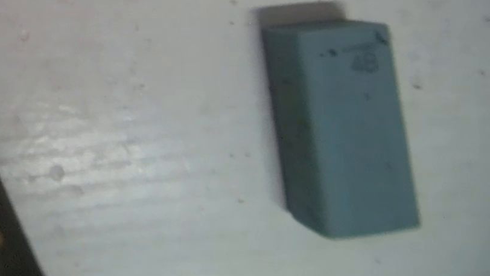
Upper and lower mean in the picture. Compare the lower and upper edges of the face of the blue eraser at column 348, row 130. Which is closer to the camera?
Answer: upper
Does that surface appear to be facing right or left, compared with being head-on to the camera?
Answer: right
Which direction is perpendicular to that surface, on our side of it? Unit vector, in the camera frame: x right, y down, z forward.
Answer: x=0.64, y=0.26, z=-0.72
